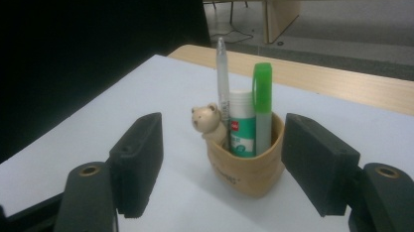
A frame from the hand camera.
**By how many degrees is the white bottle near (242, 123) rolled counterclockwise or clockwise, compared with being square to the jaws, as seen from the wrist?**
5 degrees counterclockwise

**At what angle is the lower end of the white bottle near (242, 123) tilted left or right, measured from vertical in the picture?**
2 degrees right

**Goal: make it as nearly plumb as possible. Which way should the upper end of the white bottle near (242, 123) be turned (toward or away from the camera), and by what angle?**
turn it 30 degrees toward the camera

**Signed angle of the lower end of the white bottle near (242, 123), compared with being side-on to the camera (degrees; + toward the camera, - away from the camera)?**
-17

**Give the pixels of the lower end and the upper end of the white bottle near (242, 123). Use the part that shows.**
(243, 157) and (241, 90)

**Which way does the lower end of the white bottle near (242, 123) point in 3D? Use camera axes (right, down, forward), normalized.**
(0.07, 0.97, 0.24)

